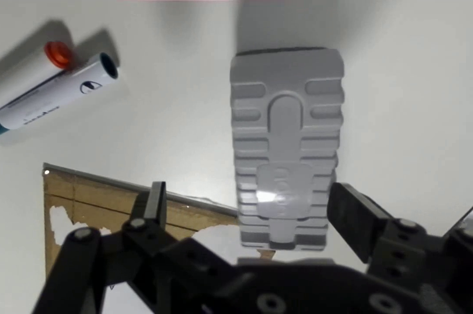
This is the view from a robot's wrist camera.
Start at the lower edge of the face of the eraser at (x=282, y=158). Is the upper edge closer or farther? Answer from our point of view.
Closer.
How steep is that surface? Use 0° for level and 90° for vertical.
6 degrees.
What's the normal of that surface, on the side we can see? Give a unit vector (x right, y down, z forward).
[-0.02, 0.45, -0.89]
